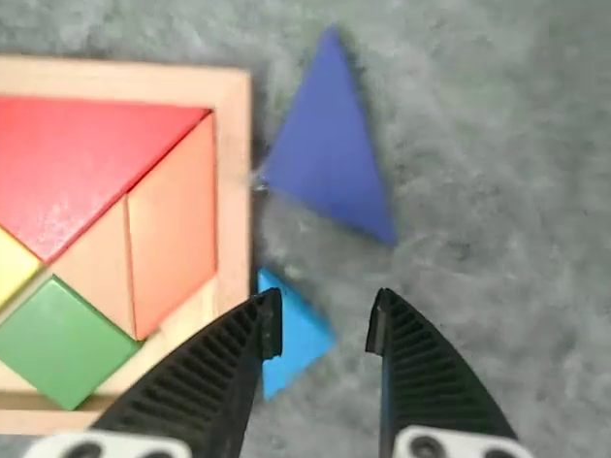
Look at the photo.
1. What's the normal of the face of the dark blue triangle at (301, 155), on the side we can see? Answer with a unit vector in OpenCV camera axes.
[0.05, 0.27, -0.96]
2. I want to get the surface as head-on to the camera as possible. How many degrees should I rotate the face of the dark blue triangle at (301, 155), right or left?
Turn it left by 2°.
